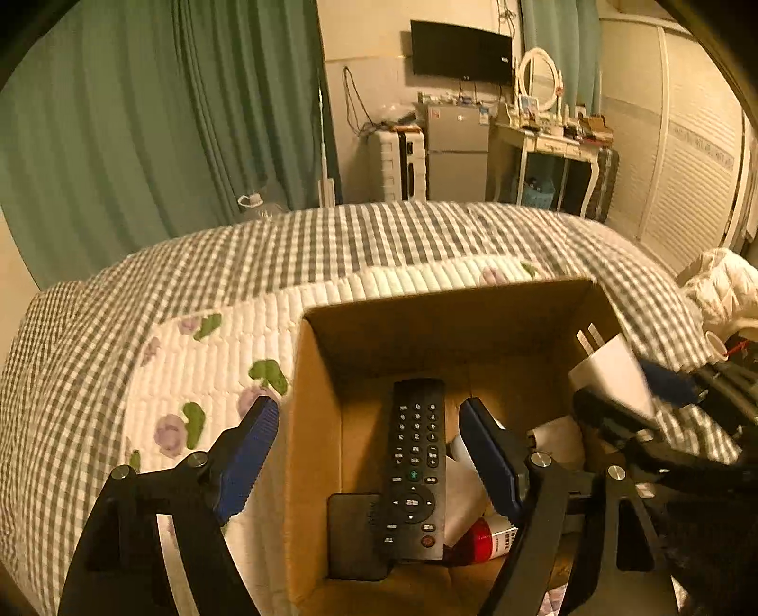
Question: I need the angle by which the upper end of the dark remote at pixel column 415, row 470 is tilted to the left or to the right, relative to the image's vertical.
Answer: To the right by 3°

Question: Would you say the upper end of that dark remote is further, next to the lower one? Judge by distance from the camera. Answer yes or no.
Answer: Yes

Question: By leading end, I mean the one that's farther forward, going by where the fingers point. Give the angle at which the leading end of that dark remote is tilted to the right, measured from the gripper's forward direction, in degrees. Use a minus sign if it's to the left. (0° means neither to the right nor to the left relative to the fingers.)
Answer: 8

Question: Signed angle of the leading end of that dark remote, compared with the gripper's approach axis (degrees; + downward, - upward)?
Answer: -22

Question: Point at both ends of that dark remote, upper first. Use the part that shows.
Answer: column 417, row 379 and column 408, row 560

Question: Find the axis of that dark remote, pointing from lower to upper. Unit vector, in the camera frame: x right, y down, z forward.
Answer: [0.10, -0.56, 0.82]

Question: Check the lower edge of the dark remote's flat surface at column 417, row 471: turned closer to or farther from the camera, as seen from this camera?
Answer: Closer to the camera

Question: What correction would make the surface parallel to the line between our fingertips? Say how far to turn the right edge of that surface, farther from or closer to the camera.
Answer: Turn it farther from the camera by 12°

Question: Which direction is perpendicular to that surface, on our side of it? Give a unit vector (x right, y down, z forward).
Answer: [-0.17, -0.83, -0.54]

